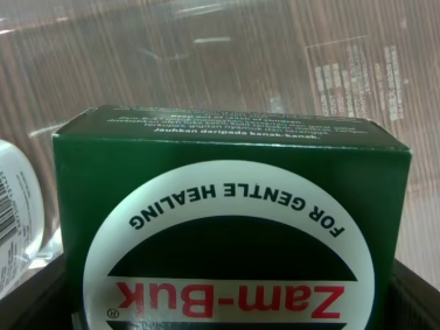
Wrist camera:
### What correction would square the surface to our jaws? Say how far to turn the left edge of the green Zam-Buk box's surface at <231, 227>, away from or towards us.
turn it 2° away from us

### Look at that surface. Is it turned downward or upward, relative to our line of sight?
down

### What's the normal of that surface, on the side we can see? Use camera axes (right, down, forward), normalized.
(-0.02, 0.31, -0.95)

